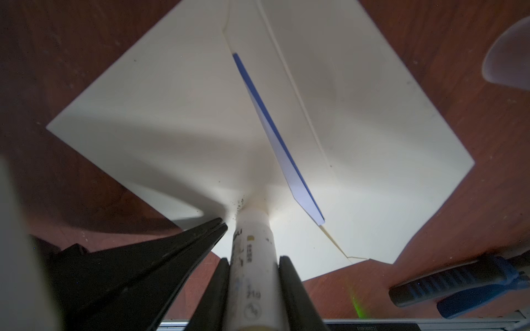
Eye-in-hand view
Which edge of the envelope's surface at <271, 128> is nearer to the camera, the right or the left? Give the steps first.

Normal (right, down, forward): x=0.10, y=0.58, z=-0.81
Result: The left edge

